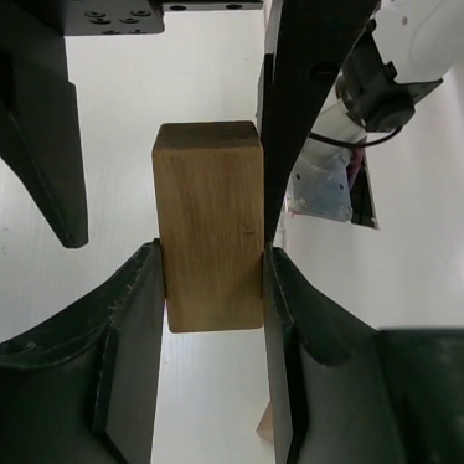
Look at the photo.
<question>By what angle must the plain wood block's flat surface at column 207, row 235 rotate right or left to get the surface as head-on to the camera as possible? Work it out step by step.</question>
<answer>Normal (right, down, forward): x=0.06, y=0.45, z=-0.89
Result: turn it 1 deg left</answer>
